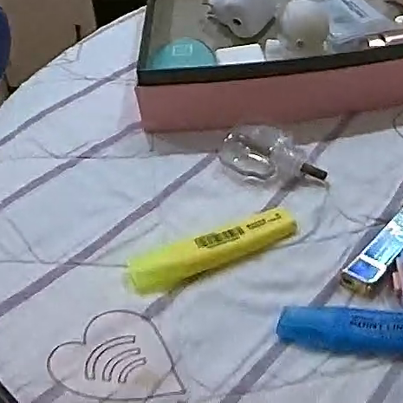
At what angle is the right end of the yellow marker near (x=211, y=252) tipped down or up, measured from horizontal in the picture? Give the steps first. Ends: right (x=293, y=216); left (x=126, y=280)
Result: Up by 21°.
